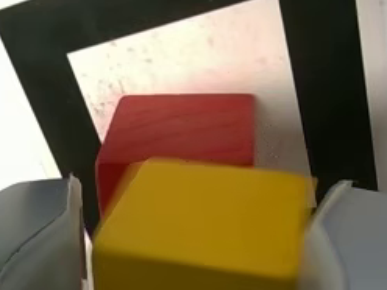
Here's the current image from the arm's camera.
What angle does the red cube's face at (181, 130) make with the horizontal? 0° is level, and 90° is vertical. 88°
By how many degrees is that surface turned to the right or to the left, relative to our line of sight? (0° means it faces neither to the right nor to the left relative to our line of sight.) 4° left
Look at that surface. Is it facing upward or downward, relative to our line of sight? Up
